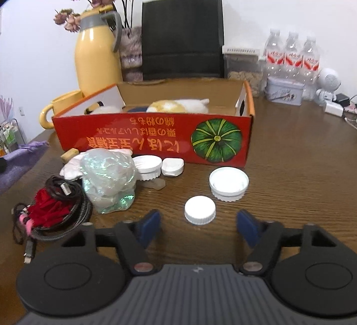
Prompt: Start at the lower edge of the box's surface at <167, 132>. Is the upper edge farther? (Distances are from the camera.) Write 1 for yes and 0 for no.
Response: 0

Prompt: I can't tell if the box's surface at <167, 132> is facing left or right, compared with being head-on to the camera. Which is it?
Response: Left.

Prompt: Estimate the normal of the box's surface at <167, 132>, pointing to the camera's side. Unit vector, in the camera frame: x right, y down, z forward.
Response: [-0.27, 0.60, -0.75]

